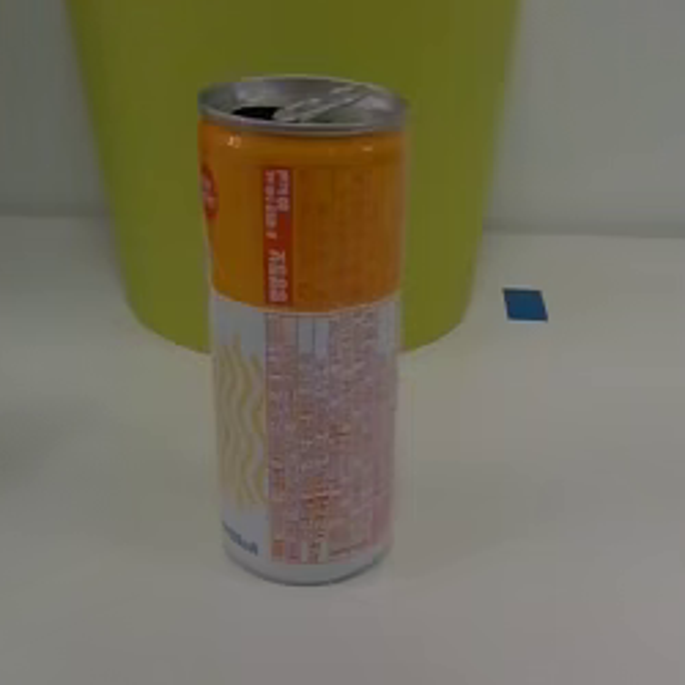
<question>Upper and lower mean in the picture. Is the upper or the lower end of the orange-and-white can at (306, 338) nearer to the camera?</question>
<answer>upper</answer>
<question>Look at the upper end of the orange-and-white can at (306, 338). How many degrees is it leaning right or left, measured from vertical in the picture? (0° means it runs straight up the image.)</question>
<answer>left by 1°</answer>
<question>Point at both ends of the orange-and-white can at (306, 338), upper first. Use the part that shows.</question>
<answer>(304, 77) and (309, 581)</answer>
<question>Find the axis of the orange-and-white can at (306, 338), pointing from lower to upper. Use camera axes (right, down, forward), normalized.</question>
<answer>(0.02, -0.91, -0.42)</answer>
